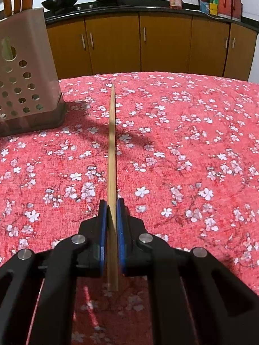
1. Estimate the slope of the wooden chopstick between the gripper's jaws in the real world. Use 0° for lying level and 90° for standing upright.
2°
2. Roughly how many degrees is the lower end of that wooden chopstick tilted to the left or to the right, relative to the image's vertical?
0°
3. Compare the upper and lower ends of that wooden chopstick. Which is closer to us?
lower
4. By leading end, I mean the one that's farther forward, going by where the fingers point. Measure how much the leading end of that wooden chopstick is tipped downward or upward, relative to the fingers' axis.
up by 32°
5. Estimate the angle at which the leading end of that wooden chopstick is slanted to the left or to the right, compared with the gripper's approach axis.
0°
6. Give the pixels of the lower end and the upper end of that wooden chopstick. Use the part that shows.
(112,291) and (112,84)
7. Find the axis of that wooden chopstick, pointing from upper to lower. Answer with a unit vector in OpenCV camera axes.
x=0.06, y=0.78, z=-0.62
